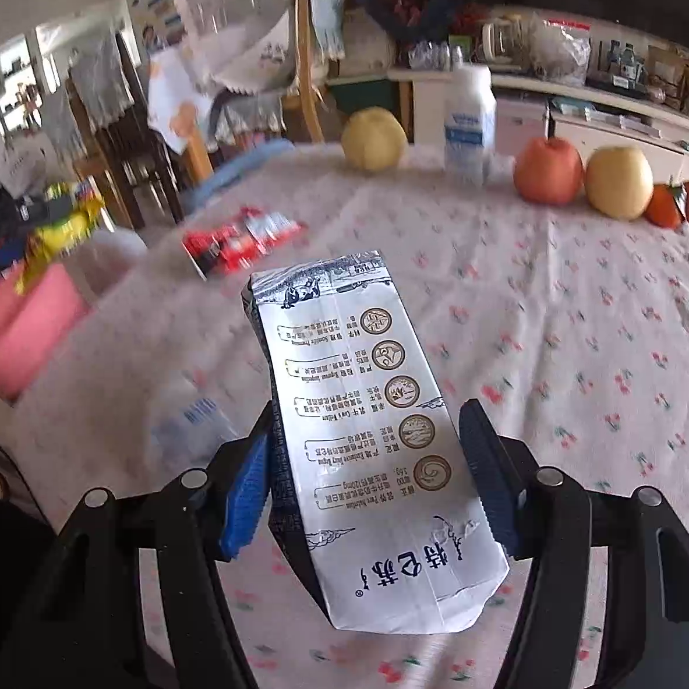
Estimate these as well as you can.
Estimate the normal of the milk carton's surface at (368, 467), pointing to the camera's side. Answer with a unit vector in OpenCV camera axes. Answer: [0.01, -0.49, -0.87]
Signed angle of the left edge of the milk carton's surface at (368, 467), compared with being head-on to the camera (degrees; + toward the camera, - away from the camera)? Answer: 4
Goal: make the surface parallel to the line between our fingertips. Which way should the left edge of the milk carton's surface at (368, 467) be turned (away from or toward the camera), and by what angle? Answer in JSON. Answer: {"turn": "away", "degrees": 5}
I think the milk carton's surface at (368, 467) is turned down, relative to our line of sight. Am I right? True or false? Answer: False.
